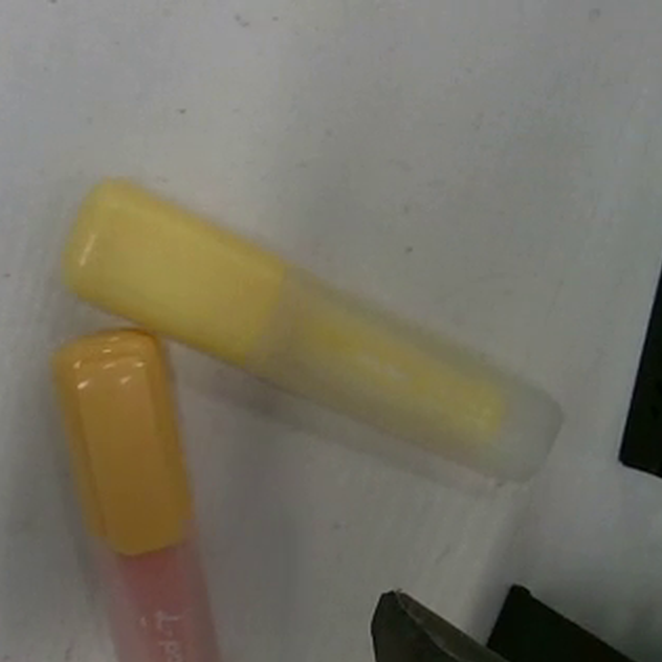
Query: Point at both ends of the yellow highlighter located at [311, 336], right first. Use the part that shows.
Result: [548, 450] and [76, 224]
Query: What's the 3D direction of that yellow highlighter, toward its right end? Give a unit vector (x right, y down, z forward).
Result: [0.84, 0.41, 0.36]
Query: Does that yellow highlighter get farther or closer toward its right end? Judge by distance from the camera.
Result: Farther
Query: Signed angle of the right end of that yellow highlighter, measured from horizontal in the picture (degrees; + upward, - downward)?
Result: -26
